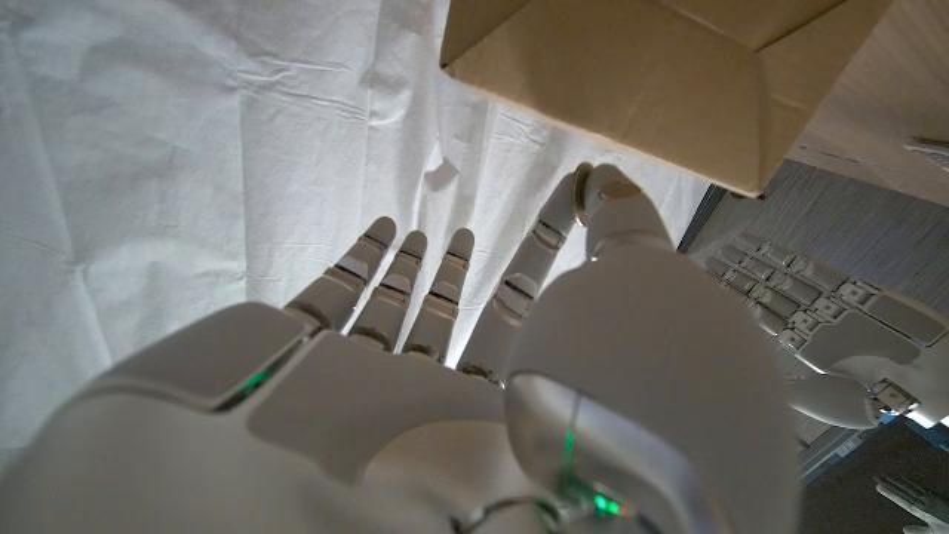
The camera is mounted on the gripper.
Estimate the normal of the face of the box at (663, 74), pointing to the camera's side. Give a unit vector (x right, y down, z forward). (-0.01, 0.46, -0.89)
